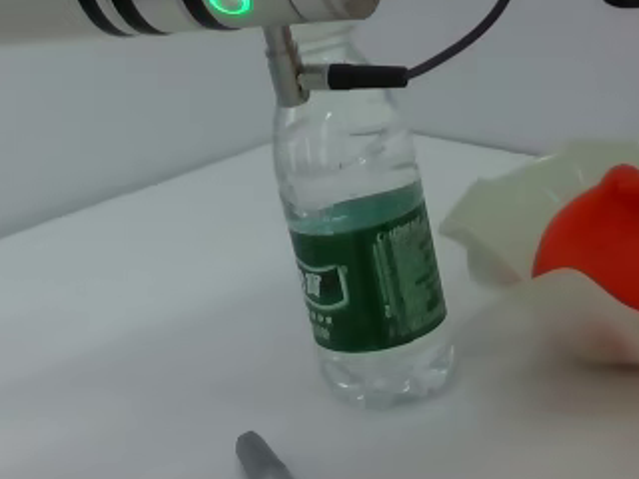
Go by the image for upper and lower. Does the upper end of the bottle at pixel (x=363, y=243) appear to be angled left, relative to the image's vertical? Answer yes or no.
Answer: yes
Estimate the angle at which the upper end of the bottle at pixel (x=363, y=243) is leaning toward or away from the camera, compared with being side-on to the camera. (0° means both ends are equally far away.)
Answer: 17 deg toward
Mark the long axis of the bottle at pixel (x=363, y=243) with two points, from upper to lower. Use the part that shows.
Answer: (x=334, y=88) and (x=393, y=405)
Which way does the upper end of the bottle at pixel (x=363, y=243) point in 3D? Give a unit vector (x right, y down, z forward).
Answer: x=-0.18, y=-0.95, z=-0.27
